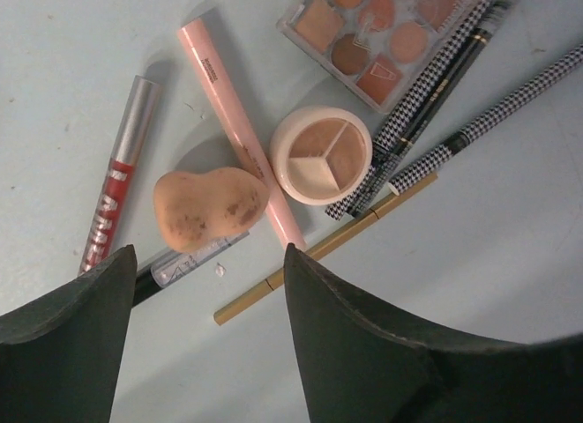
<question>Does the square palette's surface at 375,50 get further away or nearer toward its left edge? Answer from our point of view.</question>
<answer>nearer</answer>
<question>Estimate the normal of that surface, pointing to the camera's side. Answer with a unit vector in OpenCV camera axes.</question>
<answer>x=0.33, y=0.38, z=-0.86</answer>
